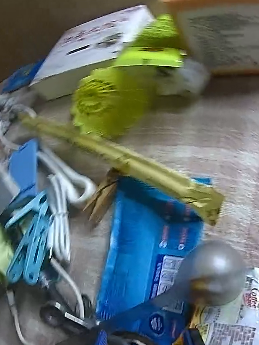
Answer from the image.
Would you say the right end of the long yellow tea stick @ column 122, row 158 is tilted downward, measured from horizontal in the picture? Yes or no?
yes
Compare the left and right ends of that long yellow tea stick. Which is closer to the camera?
the right end
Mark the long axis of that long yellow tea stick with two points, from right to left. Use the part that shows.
column 222, row 211 and column 18, row 116
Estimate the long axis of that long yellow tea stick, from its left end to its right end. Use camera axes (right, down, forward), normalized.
[0.71, 0.38, -0.60]
